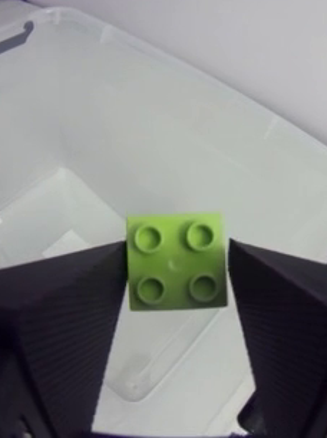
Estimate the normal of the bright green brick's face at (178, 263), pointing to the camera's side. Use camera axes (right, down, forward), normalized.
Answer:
[-0.03, -0.01, -1.00]
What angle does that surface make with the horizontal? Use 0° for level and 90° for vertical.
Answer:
32 degrees
